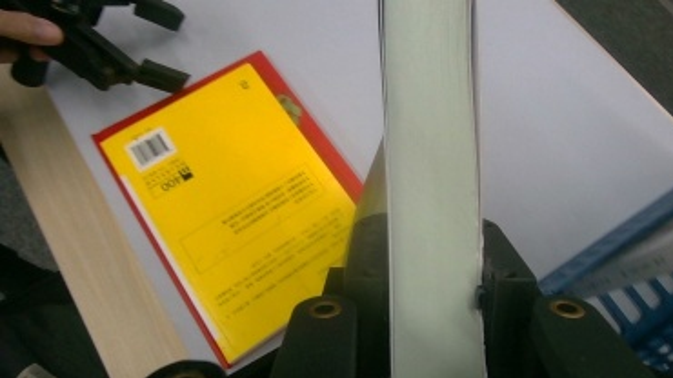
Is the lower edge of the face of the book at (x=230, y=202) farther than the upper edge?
no
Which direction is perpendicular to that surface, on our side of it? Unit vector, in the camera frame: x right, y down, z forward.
x=-0.08, y=-0.38, z=-0.92
